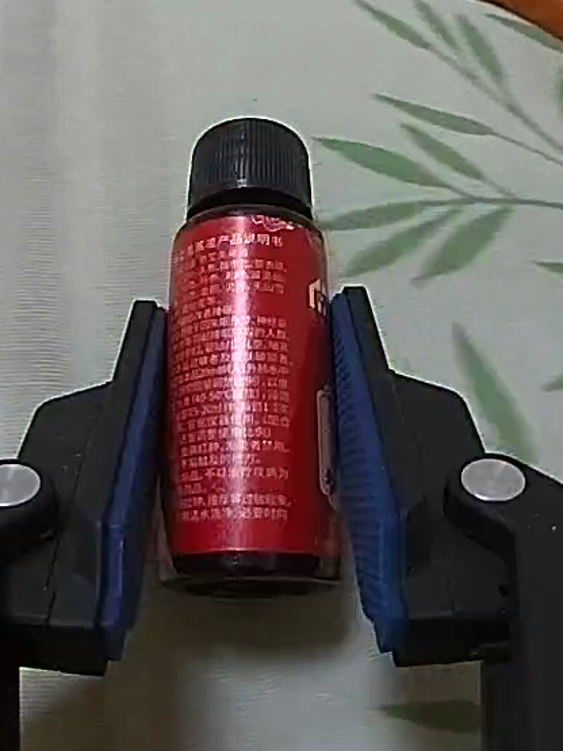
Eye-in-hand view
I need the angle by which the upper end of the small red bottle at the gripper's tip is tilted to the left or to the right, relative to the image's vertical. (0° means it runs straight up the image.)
left by 1°
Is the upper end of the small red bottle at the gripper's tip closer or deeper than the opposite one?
deeper
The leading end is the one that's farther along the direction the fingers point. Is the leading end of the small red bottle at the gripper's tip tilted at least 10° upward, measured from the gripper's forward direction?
yes
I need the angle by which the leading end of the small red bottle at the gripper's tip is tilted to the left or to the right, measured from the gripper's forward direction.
left by 1°
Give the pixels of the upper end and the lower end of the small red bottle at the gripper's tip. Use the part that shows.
(241, 118) and (249, 592)
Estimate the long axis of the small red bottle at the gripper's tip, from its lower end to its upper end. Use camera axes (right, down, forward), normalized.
[-0.04, -0.91, 0.42]
